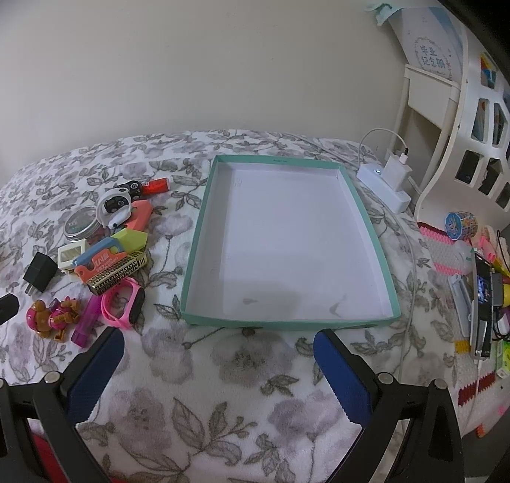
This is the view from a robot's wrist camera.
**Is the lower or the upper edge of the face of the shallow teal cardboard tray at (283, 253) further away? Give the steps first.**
Normal (right, down, forward): (0.05, -0.65, -0.76)
Result: Upper.

